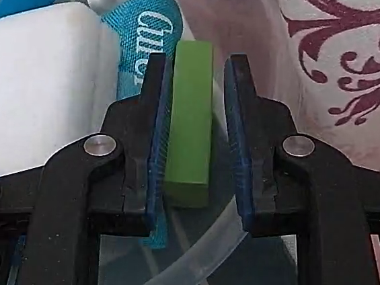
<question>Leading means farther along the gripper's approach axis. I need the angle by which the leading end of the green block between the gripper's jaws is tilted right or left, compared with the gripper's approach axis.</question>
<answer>right by 3 deg</answer>
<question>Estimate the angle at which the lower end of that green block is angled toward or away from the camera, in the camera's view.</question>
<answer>toward by 16 deg</answer>
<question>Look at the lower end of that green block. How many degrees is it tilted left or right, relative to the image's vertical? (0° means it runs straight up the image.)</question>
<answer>left by 3 deg</answer>
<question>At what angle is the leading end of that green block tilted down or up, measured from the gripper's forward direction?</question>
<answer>up by 36 deg</answer>
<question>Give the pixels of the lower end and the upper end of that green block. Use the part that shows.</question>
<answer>column 186, row 207 and column 195, row 41</answer>
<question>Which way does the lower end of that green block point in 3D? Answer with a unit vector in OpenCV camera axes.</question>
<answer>x=-0.05, y=0.97, z=-0.23</answer>
